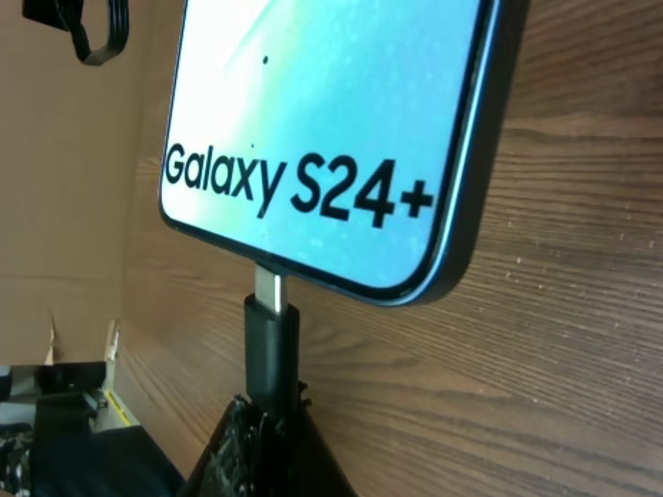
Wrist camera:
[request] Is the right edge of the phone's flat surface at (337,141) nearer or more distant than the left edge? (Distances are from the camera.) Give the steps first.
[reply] Normal (right, down, forward): [-0.64, -0.07, -0.77]
Result: nearer
